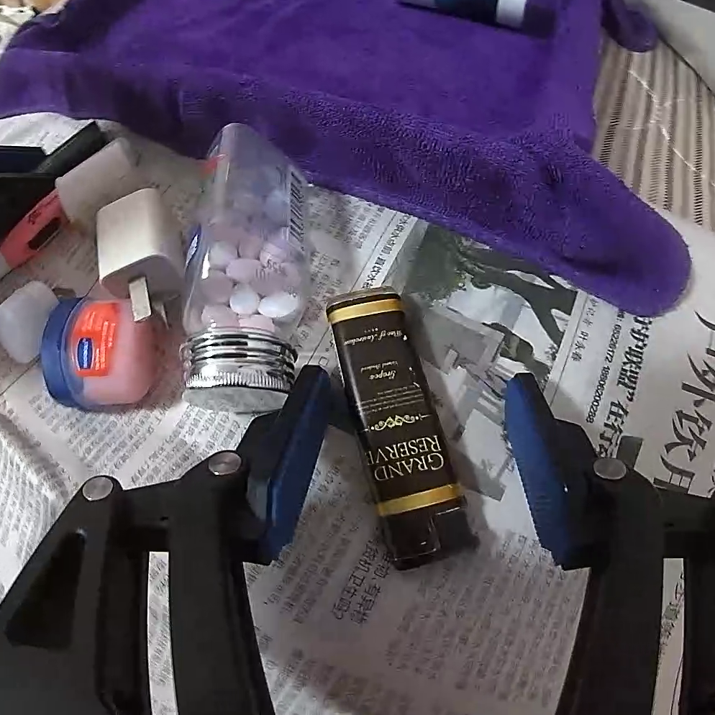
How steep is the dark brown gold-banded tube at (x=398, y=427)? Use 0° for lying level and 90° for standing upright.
1°.
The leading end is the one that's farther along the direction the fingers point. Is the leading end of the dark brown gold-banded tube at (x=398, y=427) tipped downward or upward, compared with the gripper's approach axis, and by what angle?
46° up.
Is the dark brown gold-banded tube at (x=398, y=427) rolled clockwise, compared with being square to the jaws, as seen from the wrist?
Nope.
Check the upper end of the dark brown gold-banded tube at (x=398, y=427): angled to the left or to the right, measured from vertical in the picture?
Left.
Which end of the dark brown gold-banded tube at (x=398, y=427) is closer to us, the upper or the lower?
Lower.
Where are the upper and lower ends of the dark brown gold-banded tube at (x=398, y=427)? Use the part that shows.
(x=365, y=290) and (x=436, y=562)
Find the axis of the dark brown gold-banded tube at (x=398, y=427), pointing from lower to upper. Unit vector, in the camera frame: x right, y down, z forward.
[-0.20, -0.93, 0.32]
